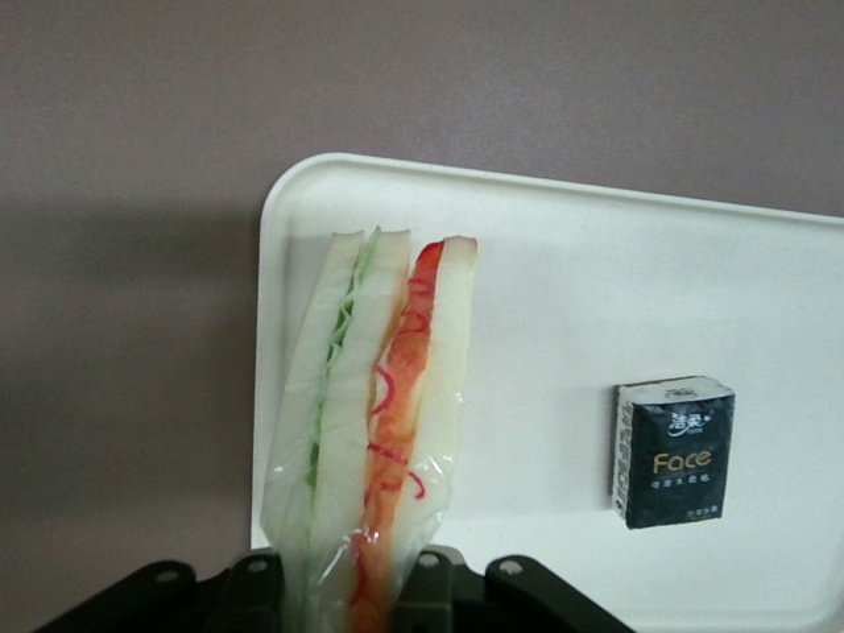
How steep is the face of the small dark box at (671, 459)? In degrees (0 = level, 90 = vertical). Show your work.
Normal (right, down, forward): x=0.06, y=0.19, z=-0.98
Up: x=0.10, y=0.21, z=-0.97
Result: 3°
